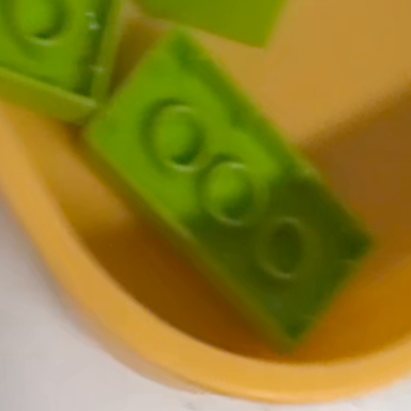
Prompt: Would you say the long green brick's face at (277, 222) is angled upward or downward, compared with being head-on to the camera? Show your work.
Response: Normal (right, down, forward): (0.18, -0.30, -0.94)
Result: Upward.

